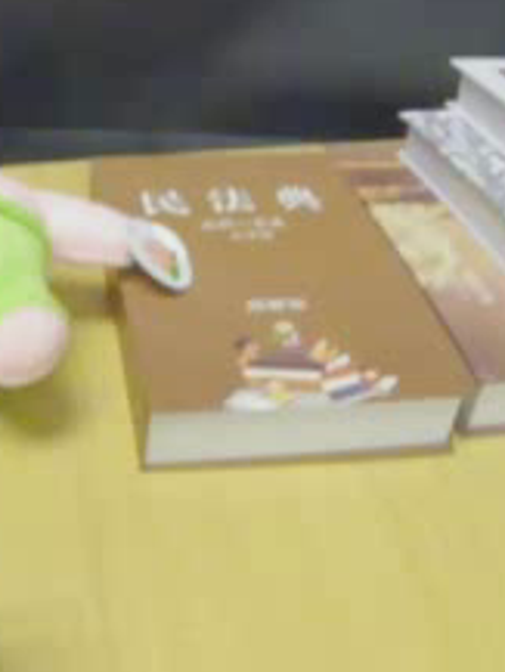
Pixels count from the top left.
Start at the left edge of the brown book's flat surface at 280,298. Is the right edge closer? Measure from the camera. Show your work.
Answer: Normal (right, down, forward): [0.11, -0.78, -0.61]
Result: no
